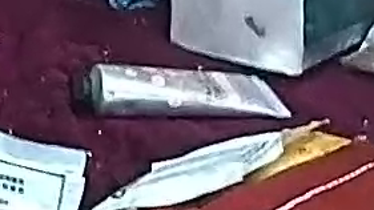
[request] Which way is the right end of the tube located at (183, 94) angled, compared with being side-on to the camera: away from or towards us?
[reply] Away
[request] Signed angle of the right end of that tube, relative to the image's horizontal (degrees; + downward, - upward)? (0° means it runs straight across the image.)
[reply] 3
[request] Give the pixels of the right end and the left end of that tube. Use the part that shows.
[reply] (293, 101) and (73, 88)
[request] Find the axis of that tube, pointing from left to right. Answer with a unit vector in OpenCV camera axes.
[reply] x=0.90, y=0.04, z=0.44
